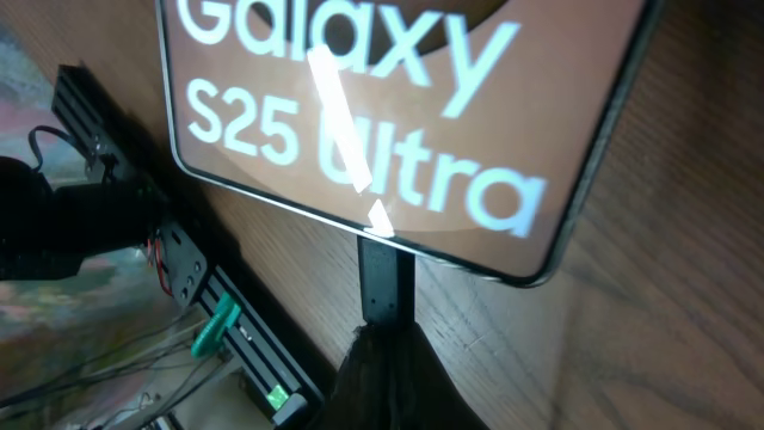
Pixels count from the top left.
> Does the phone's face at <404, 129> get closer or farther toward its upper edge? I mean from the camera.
Closer
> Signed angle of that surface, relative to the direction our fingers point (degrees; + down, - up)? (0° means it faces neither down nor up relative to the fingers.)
1
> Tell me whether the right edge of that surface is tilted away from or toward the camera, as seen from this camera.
Toward
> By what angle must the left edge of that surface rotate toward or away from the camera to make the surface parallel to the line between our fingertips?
Turn it toward the camera by 20 degrees
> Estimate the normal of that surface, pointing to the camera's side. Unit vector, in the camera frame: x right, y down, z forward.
(-0.34, 0.40, -0.85)
